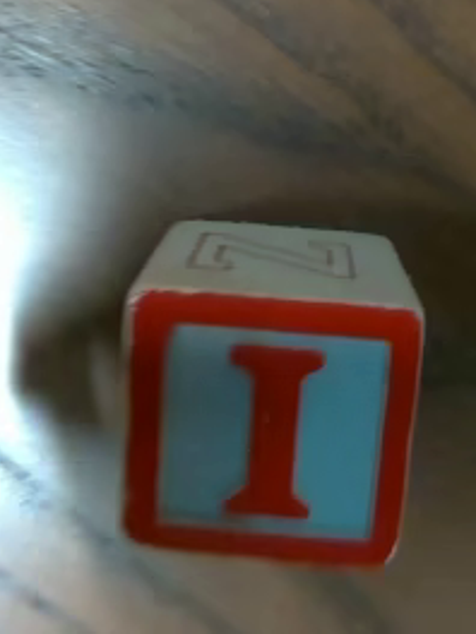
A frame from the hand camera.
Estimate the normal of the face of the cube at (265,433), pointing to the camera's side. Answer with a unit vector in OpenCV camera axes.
(-0.07, 0.30, -0.95)

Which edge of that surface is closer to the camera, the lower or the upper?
the upper edge

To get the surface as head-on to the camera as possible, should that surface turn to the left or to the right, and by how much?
turn it 2° to the right

